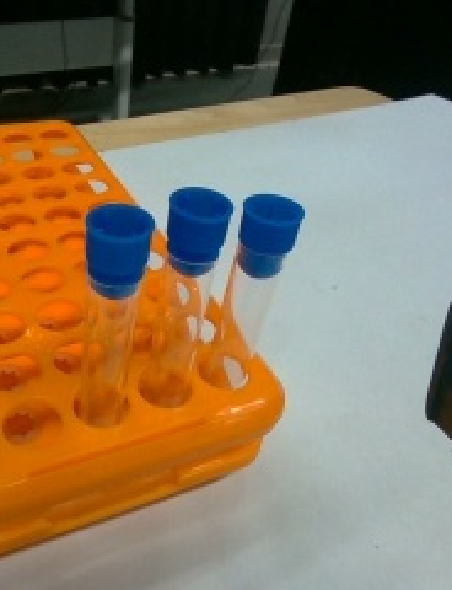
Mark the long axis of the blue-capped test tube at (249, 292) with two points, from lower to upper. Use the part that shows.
(222, 388) and (277, 195)
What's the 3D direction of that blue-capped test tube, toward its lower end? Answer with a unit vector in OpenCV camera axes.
x=-0.18, y=0.74, z=0.65
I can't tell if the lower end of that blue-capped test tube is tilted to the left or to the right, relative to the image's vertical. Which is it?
to the left
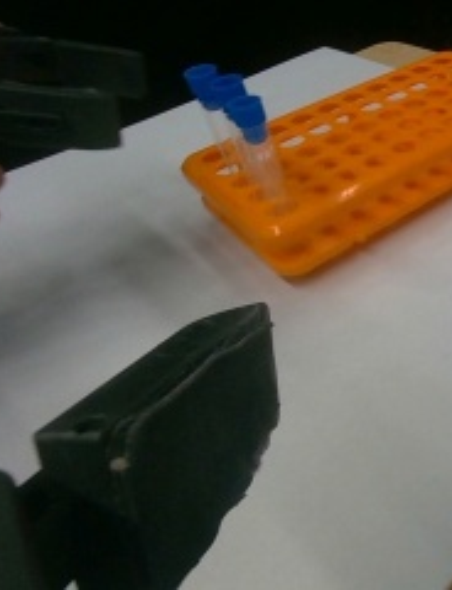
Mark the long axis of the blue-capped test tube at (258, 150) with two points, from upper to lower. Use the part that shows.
(242, 96) and (274, 200)
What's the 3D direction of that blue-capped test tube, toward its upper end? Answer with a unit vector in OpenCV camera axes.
x=-0.28, y=-0.64, z=-0.71
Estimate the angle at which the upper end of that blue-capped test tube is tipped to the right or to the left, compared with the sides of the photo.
17 deg to the left
